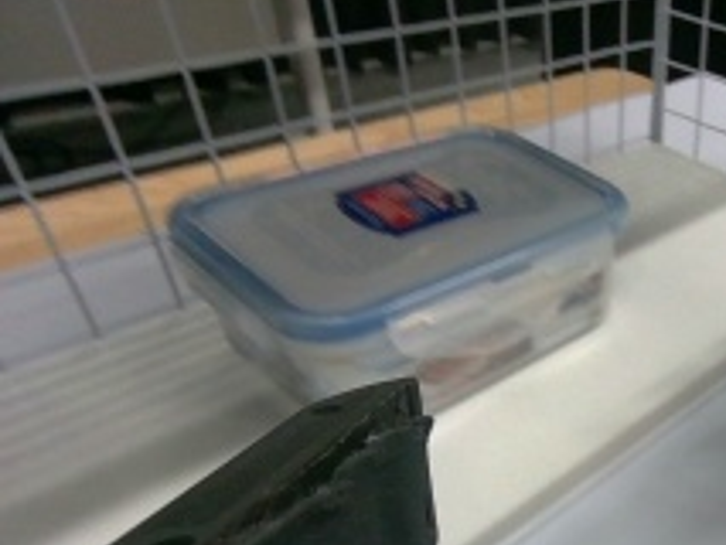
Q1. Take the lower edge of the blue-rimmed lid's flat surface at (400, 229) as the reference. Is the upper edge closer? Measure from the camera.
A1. No

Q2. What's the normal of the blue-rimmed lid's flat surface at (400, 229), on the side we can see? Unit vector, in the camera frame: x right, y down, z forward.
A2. x=-0.14, y=-0.83, z=-0.54

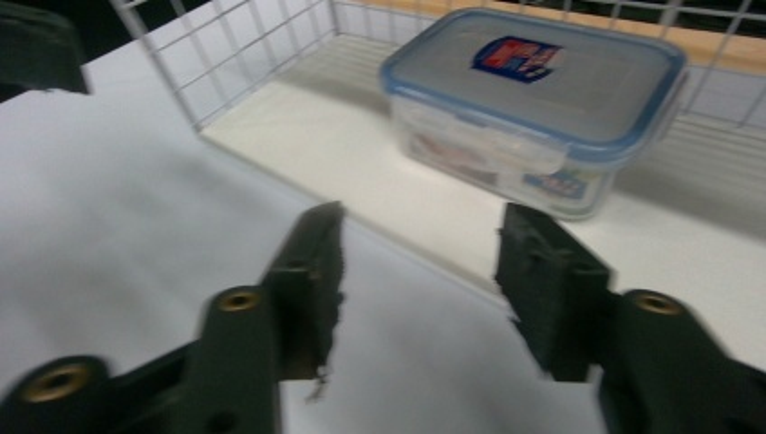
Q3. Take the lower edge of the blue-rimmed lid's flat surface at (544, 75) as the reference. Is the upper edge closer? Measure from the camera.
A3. No

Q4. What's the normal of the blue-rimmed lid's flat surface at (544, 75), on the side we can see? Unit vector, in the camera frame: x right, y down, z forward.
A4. x=-0.14, y=-0.63, z=-0.76

